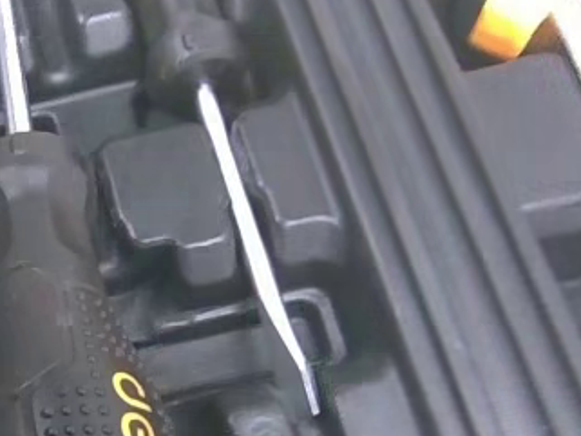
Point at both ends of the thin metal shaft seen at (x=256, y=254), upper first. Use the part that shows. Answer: (x=202, y=83) and (x=306, y=418)
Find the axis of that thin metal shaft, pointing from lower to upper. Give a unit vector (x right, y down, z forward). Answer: x=-0.31, y=-0.85, z=0.42
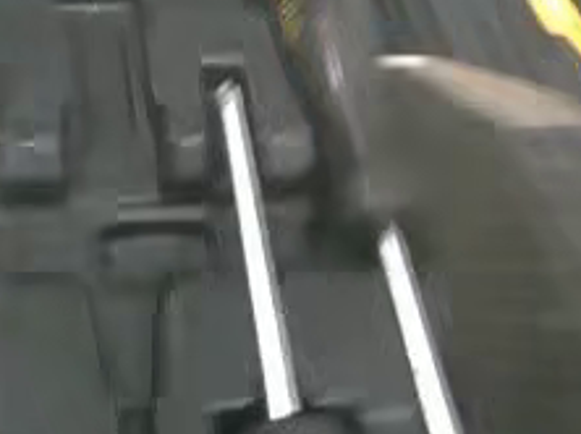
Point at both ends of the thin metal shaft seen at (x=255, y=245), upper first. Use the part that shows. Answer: (x=227, y=84) and (x=285, y=418)
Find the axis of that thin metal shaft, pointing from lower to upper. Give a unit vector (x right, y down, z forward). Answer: x=-0.16, y=-0.81, z=0.57
